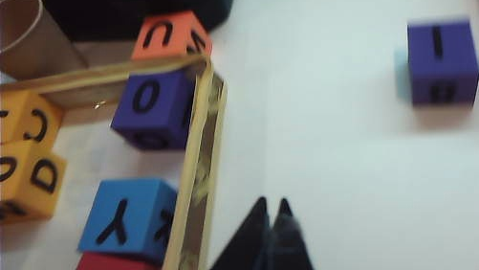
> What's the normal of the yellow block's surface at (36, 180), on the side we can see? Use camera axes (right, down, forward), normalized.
[0.93, -0.15, -0.34]
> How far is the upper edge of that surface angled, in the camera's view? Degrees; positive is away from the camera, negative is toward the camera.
7
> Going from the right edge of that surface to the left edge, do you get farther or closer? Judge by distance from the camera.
closer
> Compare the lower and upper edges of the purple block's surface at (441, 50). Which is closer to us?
lower
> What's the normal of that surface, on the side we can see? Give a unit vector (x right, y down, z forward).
[-0.35, -0.38, -0.86]
